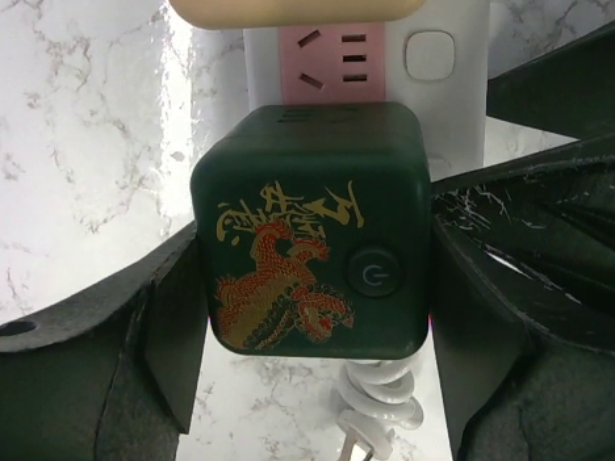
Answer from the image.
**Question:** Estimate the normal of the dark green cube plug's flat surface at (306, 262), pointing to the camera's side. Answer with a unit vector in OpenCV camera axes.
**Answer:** [-0.10, 0.39, -0.92]

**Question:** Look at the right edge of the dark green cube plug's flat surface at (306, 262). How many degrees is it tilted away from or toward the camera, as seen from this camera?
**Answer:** Toward the camera by 7°

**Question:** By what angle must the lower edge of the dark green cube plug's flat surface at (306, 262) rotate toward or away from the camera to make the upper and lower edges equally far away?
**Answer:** Turn it toward the camera by 26°

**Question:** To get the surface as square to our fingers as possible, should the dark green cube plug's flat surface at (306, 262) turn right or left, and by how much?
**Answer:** Turn it right by 5°

